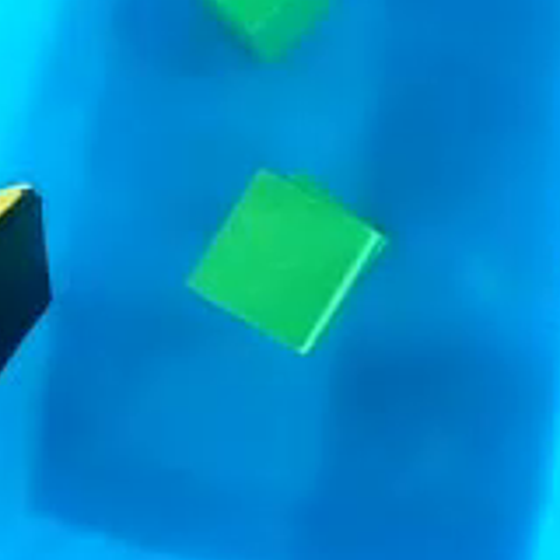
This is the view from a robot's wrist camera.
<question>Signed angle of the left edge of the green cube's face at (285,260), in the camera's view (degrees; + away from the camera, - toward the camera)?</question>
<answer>6</answer>
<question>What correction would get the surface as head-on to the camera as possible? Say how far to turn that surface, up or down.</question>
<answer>Turn it 1° down</answer>
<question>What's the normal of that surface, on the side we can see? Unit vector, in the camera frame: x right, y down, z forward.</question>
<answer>(-0.11, 0.00, -0.99)</answer>
